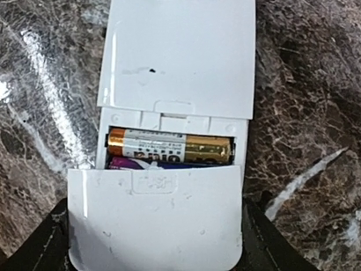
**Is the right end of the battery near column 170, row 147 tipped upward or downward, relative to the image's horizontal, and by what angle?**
Downward by 5 degrees.

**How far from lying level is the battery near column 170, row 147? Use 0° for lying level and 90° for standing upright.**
1 degree.

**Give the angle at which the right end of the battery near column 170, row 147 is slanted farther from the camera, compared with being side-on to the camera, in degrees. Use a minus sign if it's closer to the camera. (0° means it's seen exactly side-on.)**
-2

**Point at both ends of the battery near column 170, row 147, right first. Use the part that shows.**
column 233, row 152 and column 107, row 140

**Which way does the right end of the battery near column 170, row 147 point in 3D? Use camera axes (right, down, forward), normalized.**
x=1.00, y=0.09, z=0.00

